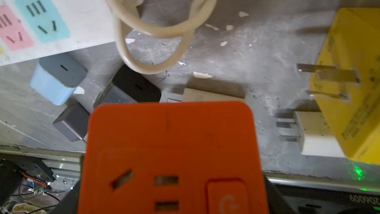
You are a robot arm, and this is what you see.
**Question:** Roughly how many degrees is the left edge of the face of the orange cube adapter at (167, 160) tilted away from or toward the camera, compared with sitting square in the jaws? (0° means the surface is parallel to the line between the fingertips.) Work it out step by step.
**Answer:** Normal (right, down, forward): [0.10, -0.11, -0.99]
Line between the fingertips: [0.99, -0.01, 0.11]
Result: 0 deg

